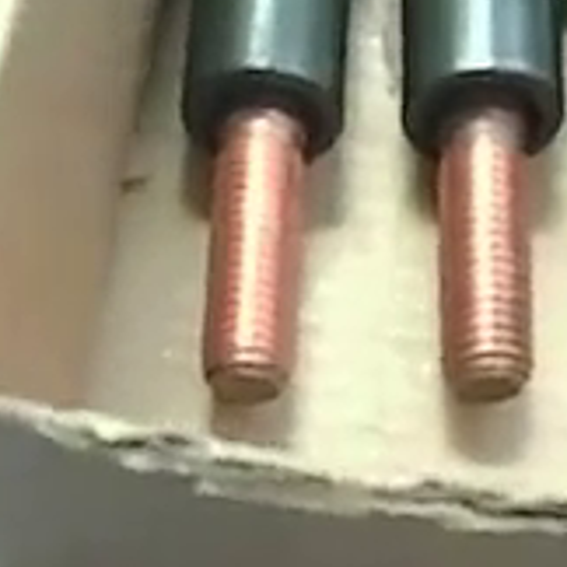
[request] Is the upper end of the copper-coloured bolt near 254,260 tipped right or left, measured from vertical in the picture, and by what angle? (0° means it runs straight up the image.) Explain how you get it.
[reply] Ends: upper 260,109; lower 248,404
Result: 2 degrees right.
